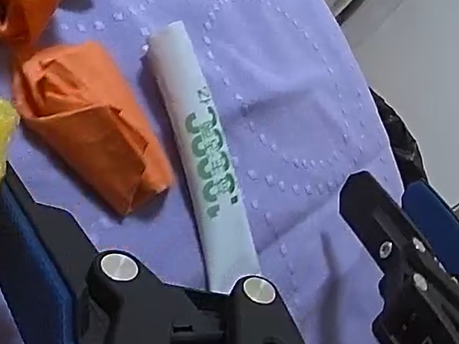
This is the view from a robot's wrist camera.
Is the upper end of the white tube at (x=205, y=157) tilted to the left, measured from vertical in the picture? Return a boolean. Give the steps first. Ends: upper (x=164, y=25); lower (x=230, y=291)
Result: true
